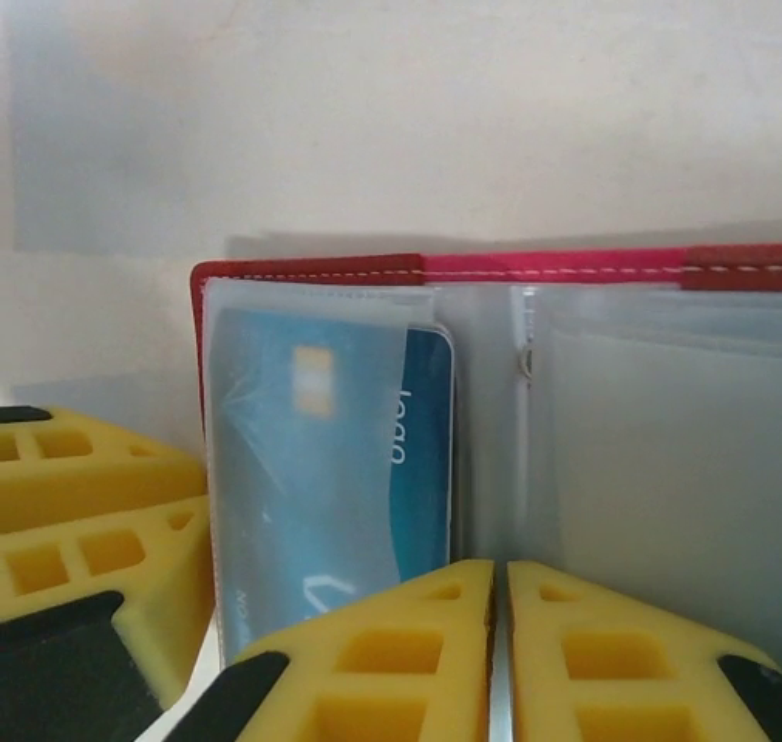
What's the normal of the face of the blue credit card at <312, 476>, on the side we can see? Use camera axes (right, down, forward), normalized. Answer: x=-0.59, y=0.13, z=-0.79
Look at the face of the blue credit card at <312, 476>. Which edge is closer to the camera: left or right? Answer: right
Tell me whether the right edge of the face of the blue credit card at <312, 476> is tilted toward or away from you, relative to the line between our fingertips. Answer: toward
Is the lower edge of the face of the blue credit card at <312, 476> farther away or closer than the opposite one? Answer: farther away
